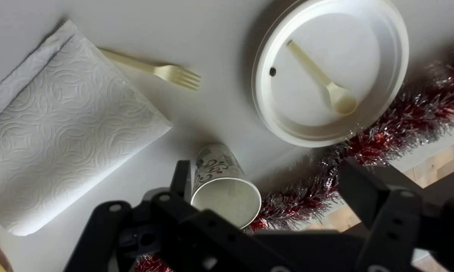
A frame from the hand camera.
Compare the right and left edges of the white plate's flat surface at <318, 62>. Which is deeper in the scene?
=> The right edge.
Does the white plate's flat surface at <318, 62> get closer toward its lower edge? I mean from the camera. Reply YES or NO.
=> NO
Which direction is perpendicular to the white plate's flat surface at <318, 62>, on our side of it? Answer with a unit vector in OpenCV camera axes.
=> [0.16, 0.41, -0.90]
